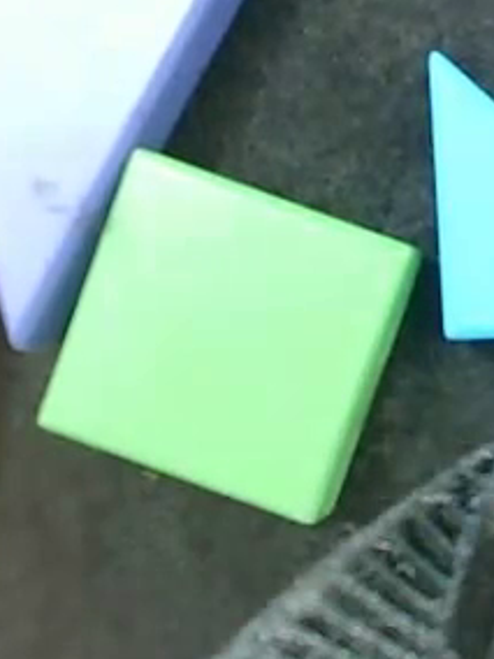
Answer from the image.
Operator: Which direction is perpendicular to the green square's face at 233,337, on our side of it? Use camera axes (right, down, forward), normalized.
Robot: x=-0.36, y=0.05, z=-0.93
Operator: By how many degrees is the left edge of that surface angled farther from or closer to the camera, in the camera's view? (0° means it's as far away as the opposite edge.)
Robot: 22 degrees farther
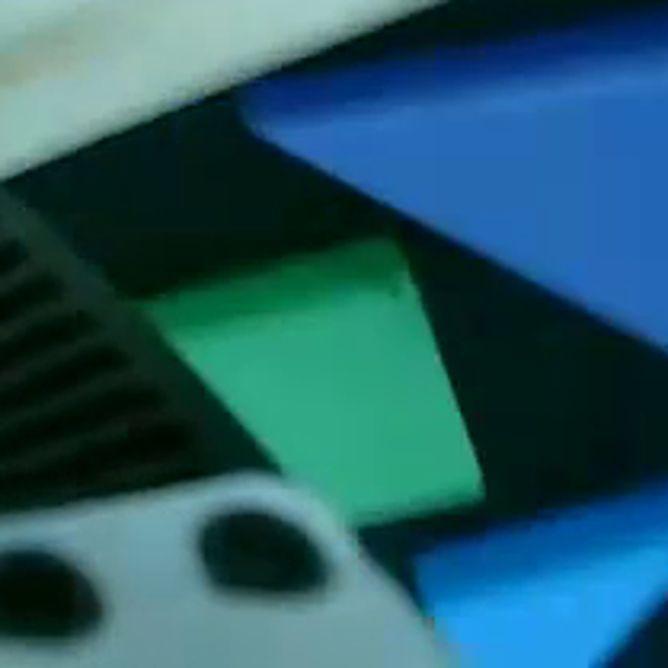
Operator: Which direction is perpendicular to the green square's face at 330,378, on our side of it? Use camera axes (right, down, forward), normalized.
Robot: x=0.26, y=0.72, z=-0.64
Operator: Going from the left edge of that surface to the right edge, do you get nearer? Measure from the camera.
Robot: no
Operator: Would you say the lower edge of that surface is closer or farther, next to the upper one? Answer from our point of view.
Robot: farther
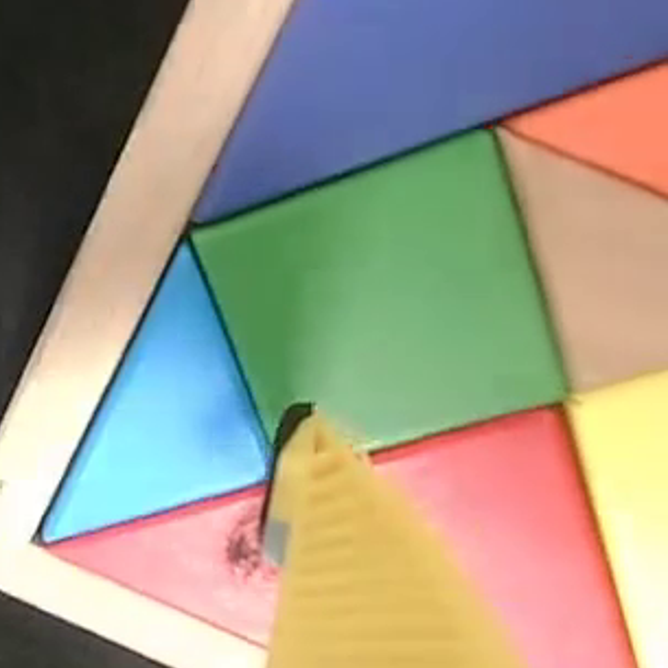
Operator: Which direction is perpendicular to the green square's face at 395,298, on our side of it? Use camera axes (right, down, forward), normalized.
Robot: x=0.14, y=0.35, z=-0.93
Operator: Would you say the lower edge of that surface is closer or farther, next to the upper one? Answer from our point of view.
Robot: farther
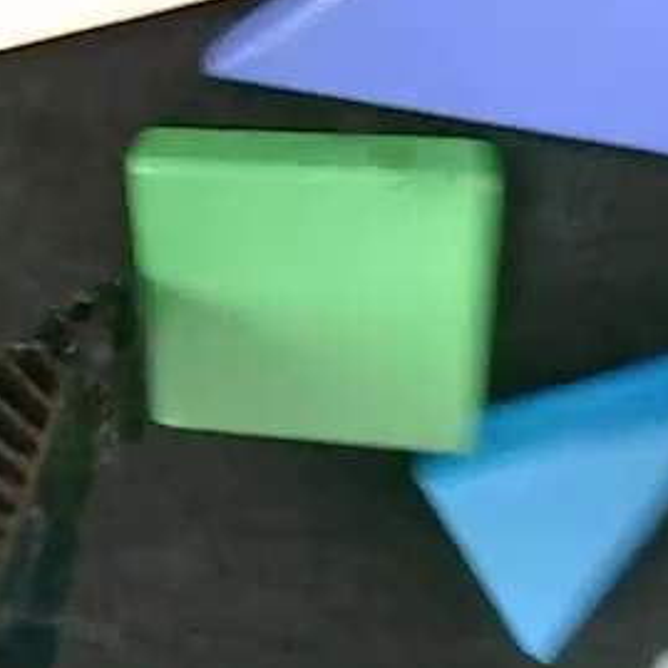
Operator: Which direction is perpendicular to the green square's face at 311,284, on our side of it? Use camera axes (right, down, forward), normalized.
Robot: x=-0.05, y=0.60, z=-0.80
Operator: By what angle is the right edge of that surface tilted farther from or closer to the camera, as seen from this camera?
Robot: 4 degrees closer
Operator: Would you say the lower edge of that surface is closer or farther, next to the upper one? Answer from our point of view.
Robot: farther
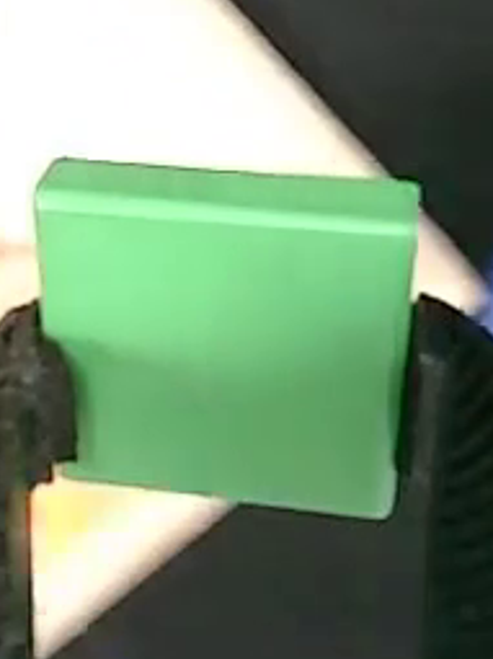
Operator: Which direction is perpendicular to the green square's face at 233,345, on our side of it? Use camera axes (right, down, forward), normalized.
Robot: x=-0.11, y=0.51, z=-0.85
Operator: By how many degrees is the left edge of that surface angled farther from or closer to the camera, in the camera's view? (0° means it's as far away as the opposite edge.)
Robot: 8 degrees farther
